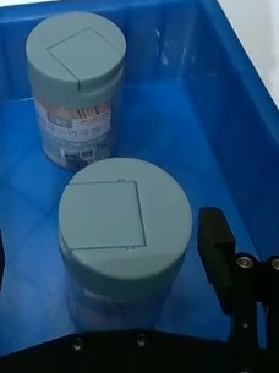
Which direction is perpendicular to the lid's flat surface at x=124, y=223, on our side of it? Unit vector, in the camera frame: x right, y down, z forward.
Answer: x=0.06, y=-0.48, z=-0.88
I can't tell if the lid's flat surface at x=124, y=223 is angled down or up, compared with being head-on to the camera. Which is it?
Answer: up
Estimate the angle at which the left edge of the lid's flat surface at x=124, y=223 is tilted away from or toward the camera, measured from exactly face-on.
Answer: 2° toward
